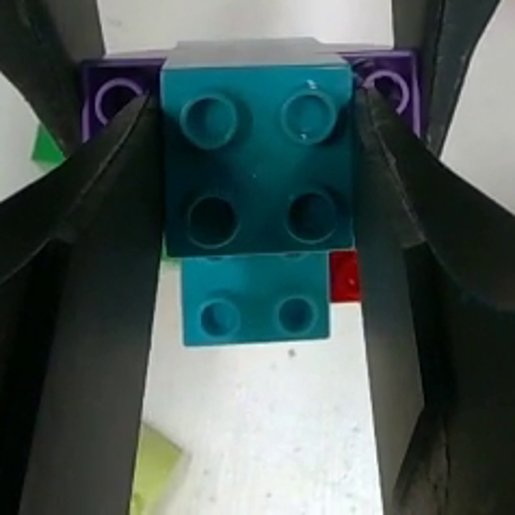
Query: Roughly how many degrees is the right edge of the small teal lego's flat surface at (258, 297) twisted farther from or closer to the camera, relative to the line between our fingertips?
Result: 5 deg farther
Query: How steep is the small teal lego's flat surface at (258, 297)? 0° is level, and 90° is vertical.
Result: 30 deg
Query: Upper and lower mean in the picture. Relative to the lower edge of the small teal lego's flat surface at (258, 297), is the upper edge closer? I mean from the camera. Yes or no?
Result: yes
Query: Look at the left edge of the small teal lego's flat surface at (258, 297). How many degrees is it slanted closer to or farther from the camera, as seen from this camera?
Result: 2 deg closer
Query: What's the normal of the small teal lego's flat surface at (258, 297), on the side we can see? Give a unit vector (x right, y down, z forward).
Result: (0.04, 0.39, -0.92)
